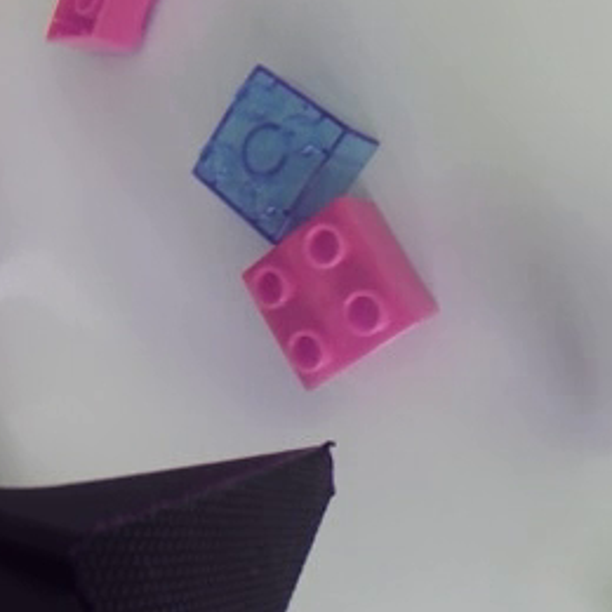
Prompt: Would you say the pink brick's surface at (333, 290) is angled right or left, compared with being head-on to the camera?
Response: left

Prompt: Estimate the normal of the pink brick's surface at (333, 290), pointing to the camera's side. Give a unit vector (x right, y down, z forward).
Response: [-0.45, 0.15, -0.88]

